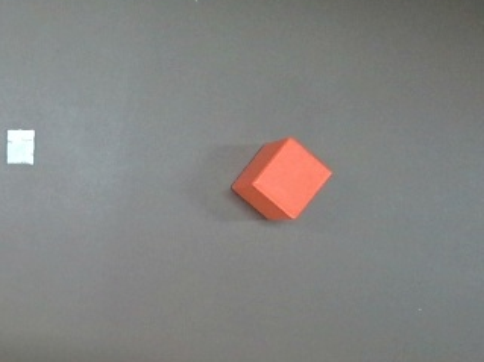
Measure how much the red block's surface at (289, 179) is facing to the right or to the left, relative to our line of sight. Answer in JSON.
{"direction": "right", "degrees": 26}
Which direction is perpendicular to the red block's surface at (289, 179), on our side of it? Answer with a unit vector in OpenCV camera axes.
(0.37, -0.05, -0.93)
